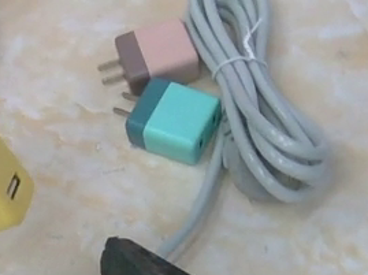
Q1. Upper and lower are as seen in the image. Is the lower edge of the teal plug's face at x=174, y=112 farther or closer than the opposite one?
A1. closer

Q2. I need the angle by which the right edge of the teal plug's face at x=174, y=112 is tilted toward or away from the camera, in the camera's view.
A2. 5° toward the camera

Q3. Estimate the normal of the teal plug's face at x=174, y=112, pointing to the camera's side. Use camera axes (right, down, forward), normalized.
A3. x=-0.05, y=-0.51, z=-0.86

